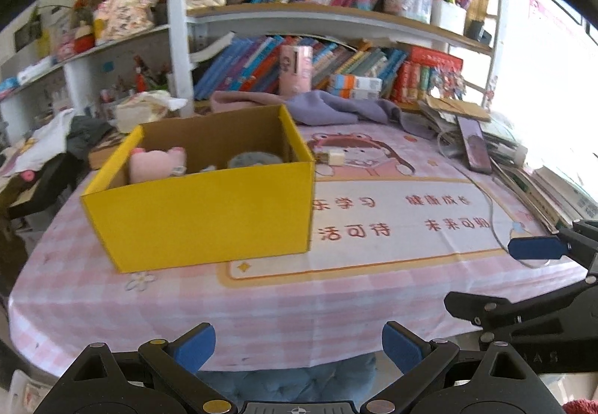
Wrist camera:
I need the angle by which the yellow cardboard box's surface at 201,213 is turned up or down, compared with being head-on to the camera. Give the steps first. Normal (right, down, forward): [0.18, 0.59, -0.78]
Result: down by 38 degrees
